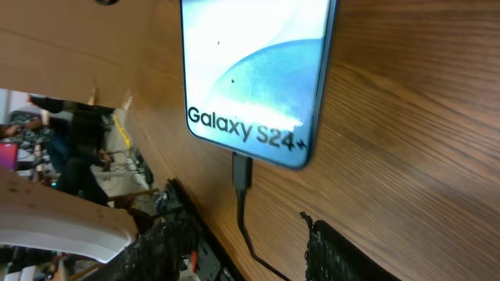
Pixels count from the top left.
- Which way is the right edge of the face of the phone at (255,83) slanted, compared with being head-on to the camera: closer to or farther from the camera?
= closer
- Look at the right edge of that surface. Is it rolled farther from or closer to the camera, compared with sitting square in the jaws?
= closer
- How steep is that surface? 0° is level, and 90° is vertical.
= 23°
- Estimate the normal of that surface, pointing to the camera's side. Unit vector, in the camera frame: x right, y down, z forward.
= (-0.53, 0.27, -0.80)
